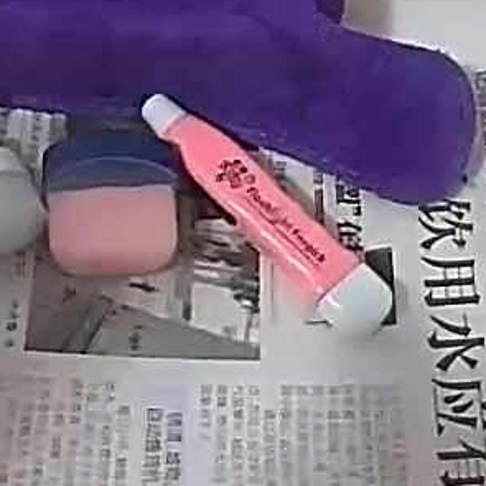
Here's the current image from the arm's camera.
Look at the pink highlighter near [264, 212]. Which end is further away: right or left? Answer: left
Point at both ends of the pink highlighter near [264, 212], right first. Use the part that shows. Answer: [381, 325] and [149, 97]
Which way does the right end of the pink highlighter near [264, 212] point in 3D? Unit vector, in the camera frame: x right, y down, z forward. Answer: [0.68, 0.69, -0.24]
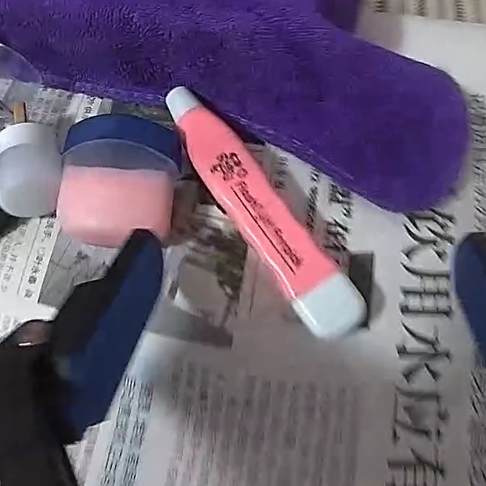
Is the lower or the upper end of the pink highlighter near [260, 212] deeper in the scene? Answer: upper
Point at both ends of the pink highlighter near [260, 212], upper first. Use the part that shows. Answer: [174, 88] and [351, 332]
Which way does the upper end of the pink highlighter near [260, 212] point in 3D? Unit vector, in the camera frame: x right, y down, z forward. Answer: [-0.55, -0.79, 0.26]
